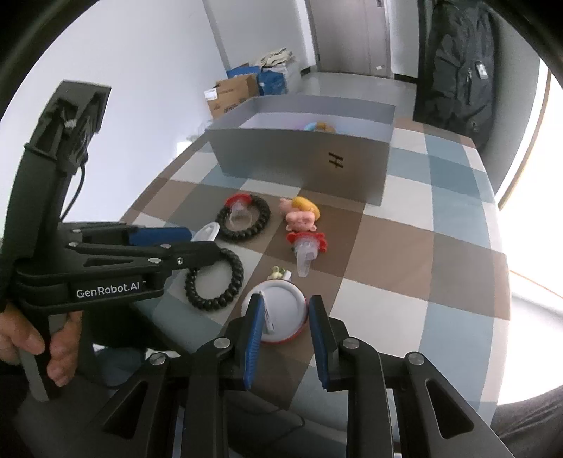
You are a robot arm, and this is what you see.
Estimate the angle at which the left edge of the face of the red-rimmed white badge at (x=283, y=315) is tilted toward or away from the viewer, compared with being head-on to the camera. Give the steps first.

Normal (right, down, forward): x=-0.14, y=-0.52, z=-0.84
Result: 8° away.

